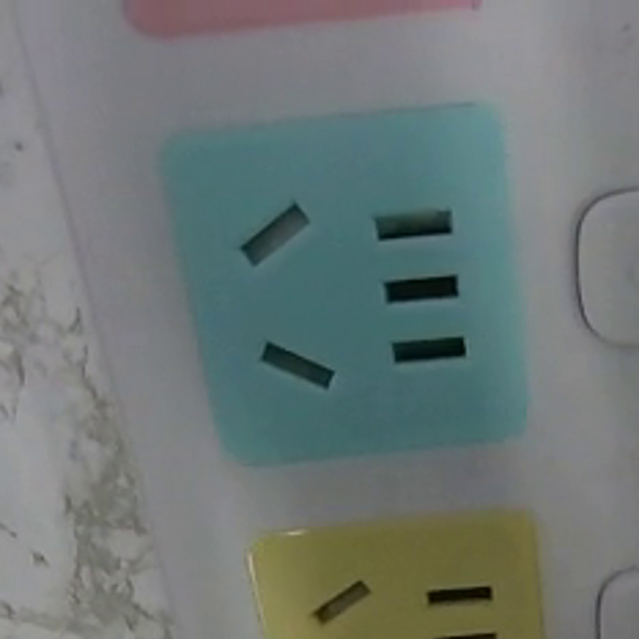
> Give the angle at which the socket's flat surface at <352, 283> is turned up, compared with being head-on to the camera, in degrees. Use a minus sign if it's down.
-9
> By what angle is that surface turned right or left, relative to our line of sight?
Left by 6 deg.
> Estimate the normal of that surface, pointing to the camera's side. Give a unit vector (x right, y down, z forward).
[-0.14, 0.18, -0.97]
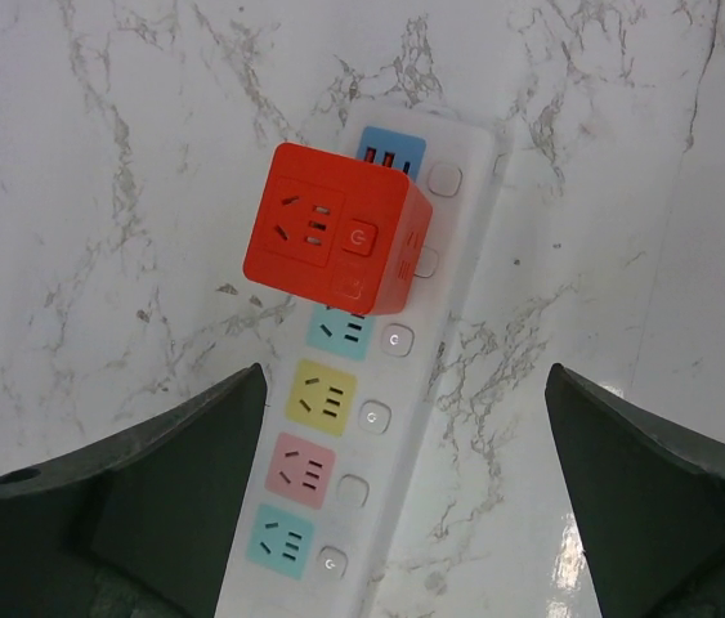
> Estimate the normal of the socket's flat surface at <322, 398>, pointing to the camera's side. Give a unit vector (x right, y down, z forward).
[-0.29, 0.02, -0.96]
